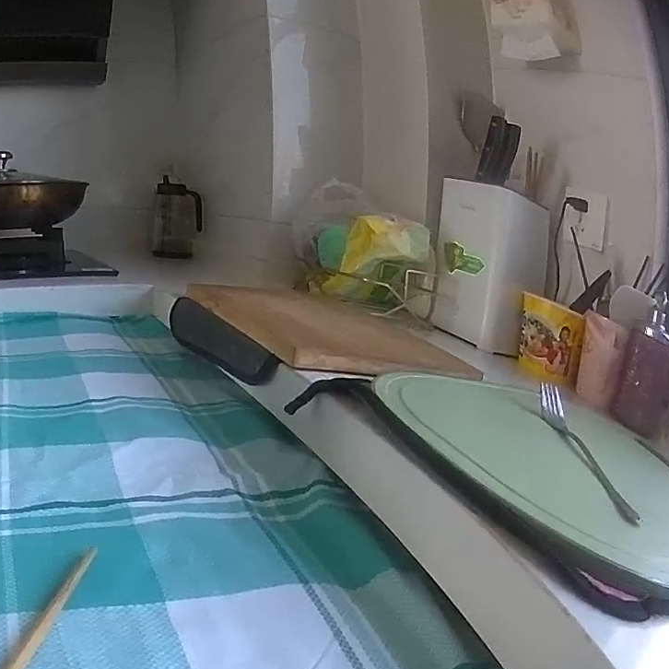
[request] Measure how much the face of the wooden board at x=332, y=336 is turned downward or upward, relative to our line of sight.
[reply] Up by 78 degrees.
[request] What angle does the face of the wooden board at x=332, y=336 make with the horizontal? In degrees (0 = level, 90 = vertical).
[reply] 1 degree.
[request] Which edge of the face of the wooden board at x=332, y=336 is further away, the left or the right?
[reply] Right.
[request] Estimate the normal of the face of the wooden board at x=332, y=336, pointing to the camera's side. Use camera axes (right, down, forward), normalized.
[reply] x=0.17, y=-0.97, z=-0.20
